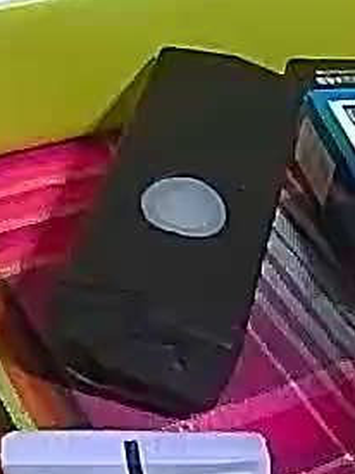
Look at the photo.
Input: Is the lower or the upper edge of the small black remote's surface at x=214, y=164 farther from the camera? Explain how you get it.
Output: Normal (right, down, forward): [0.15, -0.69, -0.70]
Result: Upper
